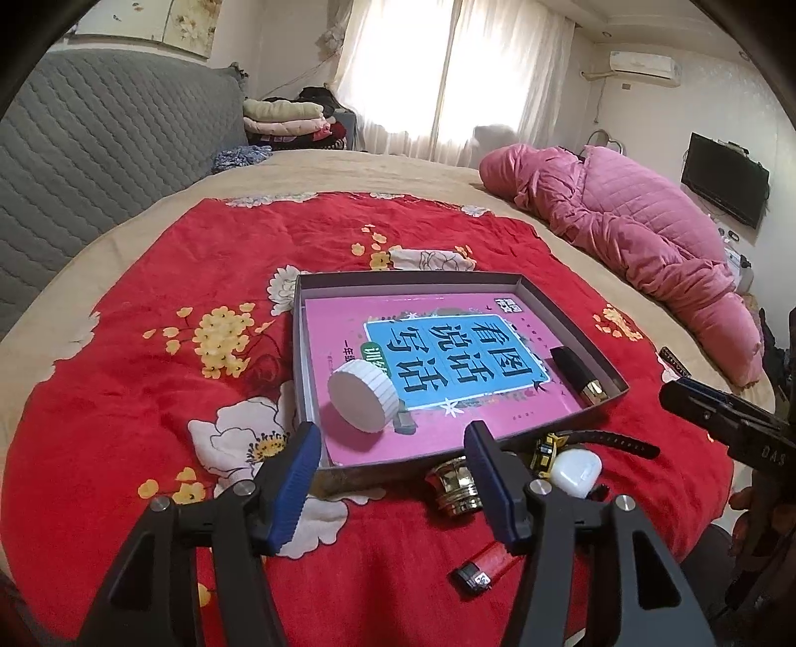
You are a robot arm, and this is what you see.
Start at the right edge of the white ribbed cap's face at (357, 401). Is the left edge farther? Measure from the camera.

yes

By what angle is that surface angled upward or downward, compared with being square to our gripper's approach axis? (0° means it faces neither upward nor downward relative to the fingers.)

downward by 16 deg

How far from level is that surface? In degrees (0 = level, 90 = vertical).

86 deg

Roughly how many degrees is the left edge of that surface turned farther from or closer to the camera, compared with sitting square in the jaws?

farther from the camera by 34 deg

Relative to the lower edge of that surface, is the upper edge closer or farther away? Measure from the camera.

closer

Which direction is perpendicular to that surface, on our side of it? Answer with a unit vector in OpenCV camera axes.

[-0.55, 0.37, -0.75]

